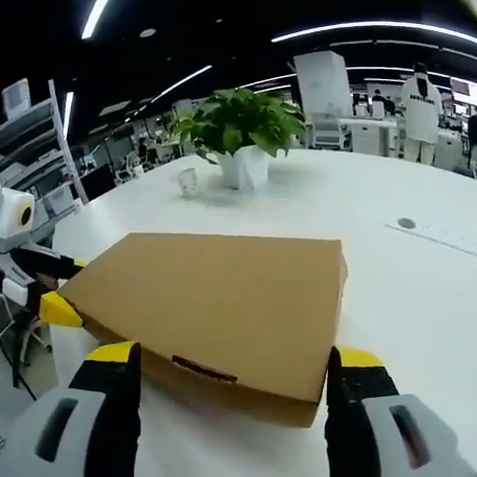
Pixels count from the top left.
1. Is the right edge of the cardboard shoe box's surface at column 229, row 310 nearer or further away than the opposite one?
nearer
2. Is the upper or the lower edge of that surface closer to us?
lower
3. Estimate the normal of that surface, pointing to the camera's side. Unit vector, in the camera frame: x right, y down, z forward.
(-0.18, -0.88, -0.44)
